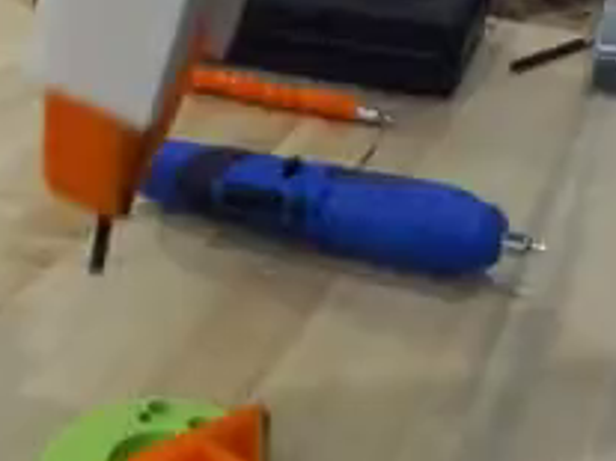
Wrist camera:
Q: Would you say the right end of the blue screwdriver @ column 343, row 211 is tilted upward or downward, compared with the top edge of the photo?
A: Down.
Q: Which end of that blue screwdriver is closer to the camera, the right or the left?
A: Right.
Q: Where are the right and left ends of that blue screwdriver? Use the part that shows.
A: column 541, row 255 and column 147, row 169
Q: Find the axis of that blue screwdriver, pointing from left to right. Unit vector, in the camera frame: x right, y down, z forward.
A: [0.92, 0.21, -0.32]
